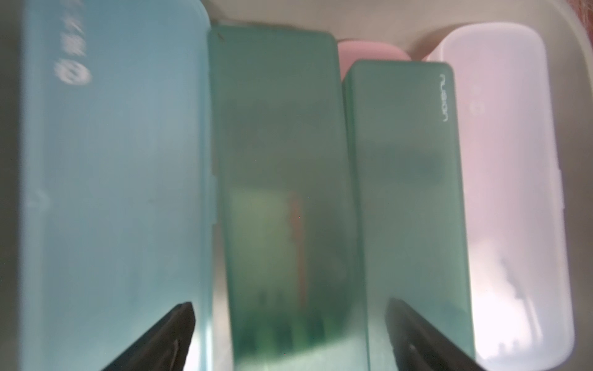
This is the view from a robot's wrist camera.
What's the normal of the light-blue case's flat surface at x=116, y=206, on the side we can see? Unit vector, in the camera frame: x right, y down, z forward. [0.27, -0.06, -0.96]
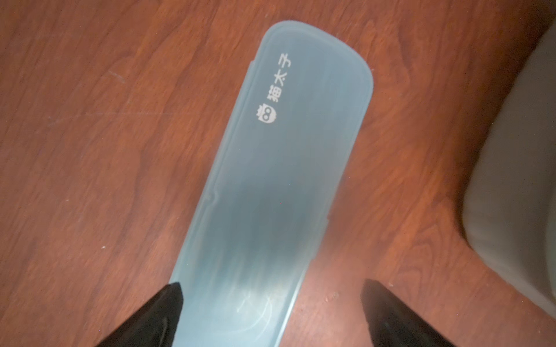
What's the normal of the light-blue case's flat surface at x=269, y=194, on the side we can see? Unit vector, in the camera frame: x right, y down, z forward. [0.10, -0.01, -0.99]
